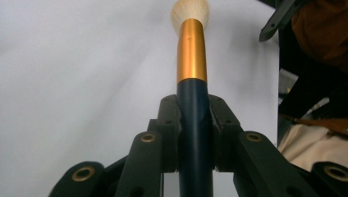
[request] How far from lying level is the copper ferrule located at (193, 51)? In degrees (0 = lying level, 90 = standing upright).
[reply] 9 degrees.
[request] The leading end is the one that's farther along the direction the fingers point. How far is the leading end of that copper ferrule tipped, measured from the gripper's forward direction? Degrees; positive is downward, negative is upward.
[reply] -45
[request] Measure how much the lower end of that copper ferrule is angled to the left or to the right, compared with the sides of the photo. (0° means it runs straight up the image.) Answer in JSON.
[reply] {"direction": "right", "degrees": 3}
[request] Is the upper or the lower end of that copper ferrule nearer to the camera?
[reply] Lower.
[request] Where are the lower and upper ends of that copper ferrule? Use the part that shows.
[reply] (194, 82) and (191, 18)
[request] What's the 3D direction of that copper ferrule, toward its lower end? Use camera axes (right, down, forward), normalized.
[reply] [-0.01, 0.89, -0.46]
